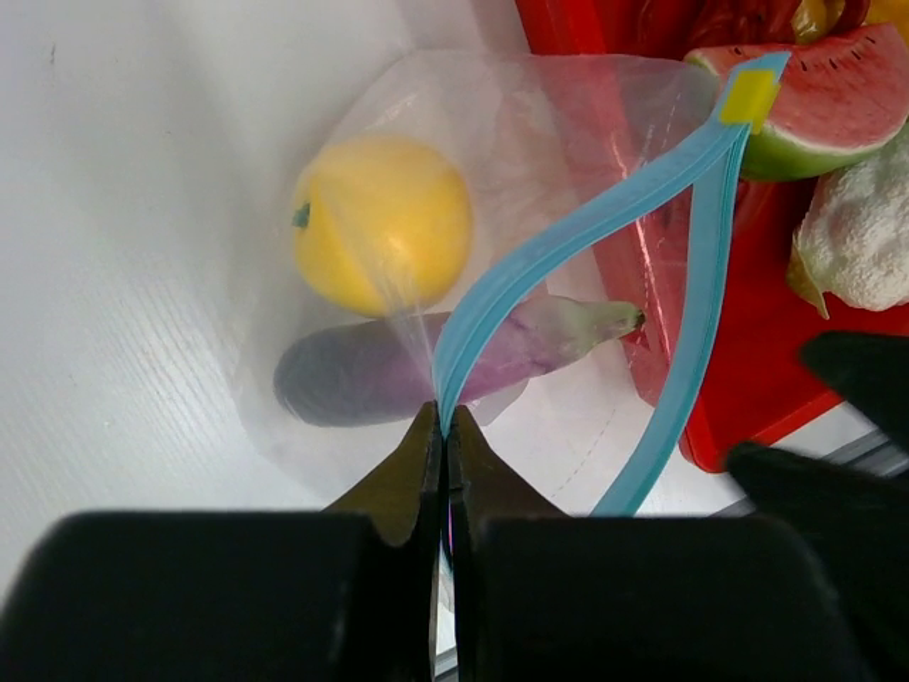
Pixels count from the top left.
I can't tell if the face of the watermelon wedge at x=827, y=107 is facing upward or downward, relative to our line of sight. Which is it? Up.
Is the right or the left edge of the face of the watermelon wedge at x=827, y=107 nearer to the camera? Left.
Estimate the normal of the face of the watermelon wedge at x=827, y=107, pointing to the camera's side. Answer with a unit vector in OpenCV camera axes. [0.30, -0.31, -0.90]
